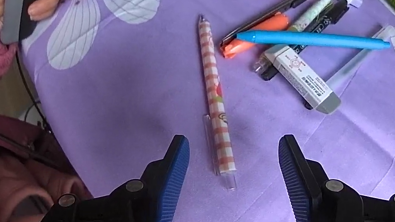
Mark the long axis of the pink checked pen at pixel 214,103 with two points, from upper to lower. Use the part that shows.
203,15 and 228,190
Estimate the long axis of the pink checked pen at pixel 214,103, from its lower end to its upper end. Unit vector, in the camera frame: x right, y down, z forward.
x=-0.10, y=-0.92, z=0.38
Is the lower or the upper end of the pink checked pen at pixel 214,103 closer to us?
Lower
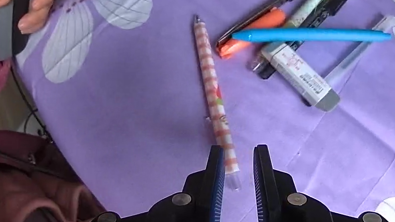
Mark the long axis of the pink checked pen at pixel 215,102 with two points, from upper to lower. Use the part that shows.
196,15 and 237,189
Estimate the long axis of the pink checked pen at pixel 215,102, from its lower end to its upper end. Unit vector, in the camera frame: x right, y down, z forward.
x=-0.19, y=-0.92, z=0.35
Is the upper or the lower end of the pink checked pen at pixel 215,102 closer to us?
Lower
